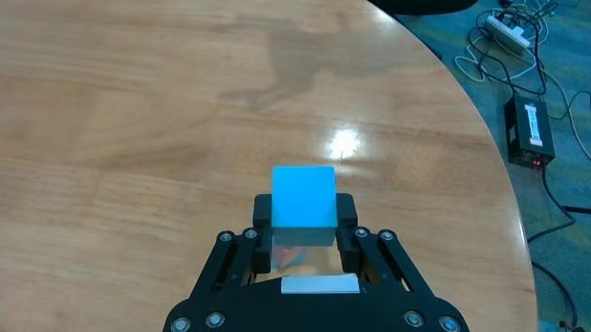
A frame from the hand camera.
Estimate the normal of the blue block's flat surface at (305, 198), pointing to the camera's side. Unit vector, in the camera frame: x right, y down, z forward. (-0.05, -0.60, -0.80)
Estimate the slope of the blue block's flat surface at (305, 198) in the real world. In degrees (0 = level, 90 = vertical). 12°
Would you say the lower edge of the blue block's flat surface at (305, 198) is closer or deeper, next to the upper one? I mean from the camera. closer
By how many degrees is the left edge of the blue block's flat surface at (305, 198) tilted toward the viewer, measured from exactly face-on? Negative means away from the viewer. -2
